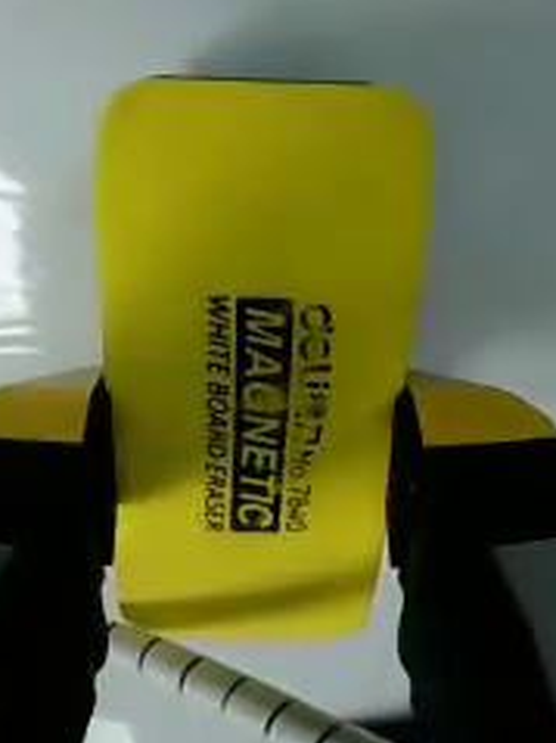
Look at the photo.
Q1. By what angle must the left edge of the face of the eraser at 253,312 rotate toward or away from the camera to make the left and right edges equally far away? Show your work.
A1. Normal (right, down, forward): (0.03, 0.40, -0.92)
Result: 0 degrees.

